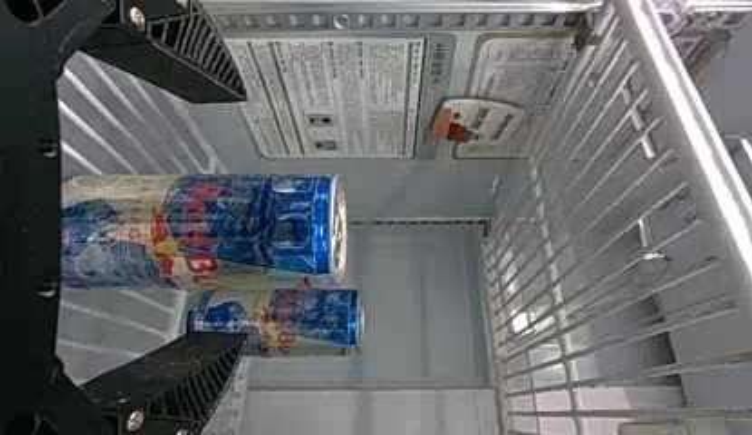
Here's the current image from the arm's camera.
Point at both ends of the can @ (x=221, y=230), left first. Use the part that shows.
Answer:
(x=61, y=236) and (x=345, y=225)
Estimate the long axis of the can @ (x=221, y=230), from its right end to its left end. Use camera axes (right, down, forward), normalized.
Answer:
(-1.00, 0.04, 0.04)
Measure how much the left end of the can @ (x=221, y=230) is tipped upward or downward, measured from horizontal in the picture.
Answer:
2° down
